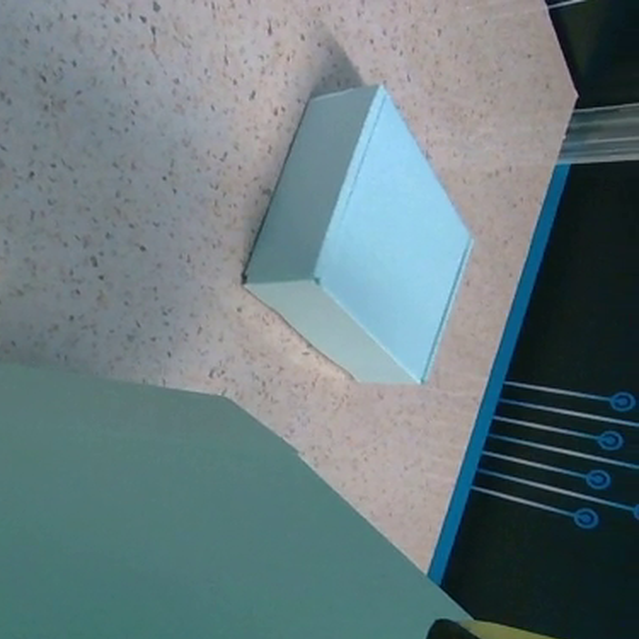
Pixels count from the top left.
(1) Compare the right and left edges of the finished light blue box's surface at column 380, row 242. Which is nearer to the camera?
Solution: left
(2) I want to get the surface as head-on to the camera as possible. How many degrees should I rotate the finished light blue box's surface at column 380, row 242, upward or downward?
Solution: turn it 7° up
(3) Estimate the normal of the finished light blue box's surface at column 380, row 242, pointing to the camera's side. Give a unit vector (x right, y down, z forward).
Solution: (0.85, 0.12, -0.52)
